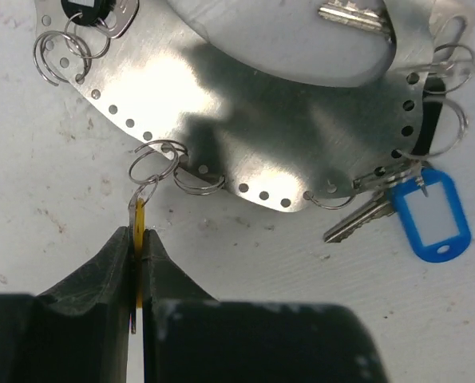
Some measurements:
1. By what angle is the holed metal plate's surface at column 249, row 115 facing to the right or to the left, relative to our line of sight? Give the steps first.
Normal (right, down, forward): [0.01, 0.38, -0.93]
Result: 3 degrees to the right
